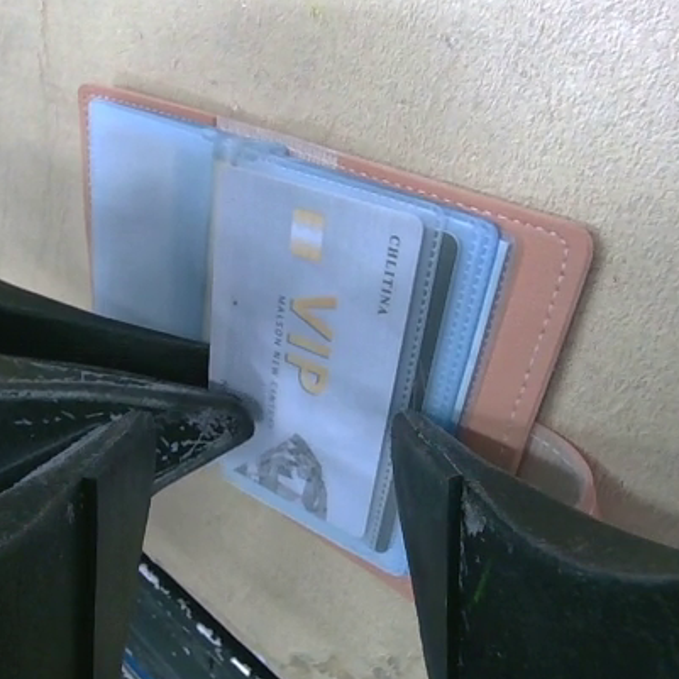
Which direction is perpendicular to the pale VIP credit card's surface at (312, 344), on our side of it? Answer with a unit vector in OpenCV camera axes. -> x=-0.53, y=0.29, z=-0.80
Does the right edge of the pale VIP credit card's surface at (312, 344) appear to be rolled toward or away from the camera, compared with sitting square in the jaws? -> toward
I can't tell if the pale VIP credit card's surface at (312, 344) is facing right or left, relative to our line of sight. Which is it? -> left
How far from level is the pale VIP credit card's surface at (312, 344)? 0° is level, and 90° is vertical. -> 7°
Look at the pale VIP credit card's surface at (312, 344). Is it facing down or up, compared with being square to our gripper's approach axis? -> up
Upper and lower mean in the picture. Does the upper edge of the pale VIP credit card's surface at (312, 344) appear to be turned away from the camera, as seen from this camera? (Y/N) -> N
